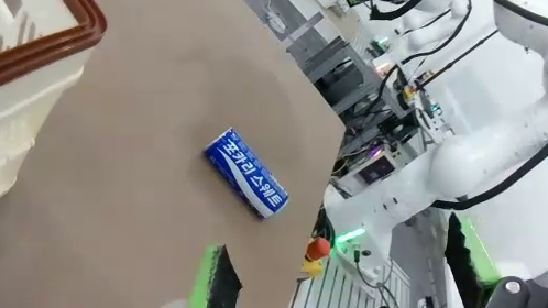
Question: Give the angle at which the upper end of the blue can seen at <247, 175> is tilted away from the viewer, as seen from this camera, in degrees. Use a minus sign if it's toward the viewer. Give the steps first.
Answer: Ends: upper <216, 138>; lower <278, 211>
Axis, lower to upper (right, down, forward): (-0.63, -0.77, -0.12)
Result: -7

